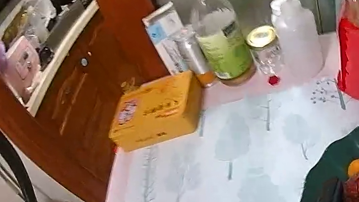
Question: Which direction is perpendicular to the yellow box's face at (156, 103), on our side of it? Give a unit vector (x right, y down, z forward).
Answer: x=-0.51, y=-0.63, z=-0.59

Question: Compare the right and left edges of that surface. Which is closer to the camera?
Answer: right

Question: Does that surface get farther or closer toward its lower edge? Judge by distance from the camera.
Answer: closer

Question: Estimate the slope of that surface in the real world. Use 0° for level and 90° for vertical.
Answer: 1 degree

